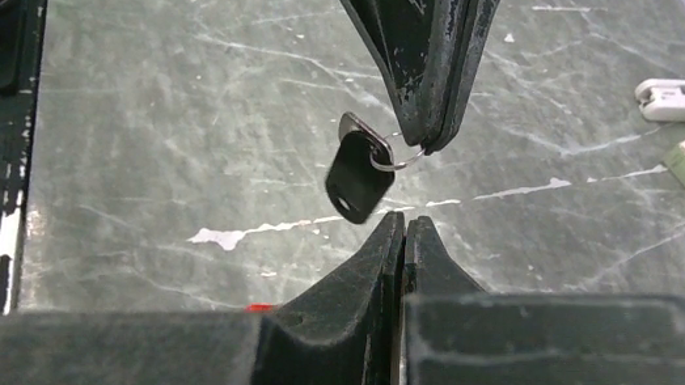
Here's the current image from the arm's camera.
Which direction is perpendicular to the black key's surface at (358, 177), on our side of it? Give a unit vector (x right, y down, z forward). (-0.60, 0.42, -0.68)
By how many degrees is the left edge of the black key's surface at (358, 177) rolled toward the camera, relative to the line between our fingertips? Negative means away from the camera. -29
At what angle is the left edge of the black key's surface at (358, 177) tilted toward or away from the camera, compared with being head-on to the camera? 39 degrees away
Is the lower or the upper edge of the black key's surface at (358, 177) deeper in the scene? lower
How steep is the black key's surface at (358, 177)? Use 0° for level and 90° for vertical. 69 degrees
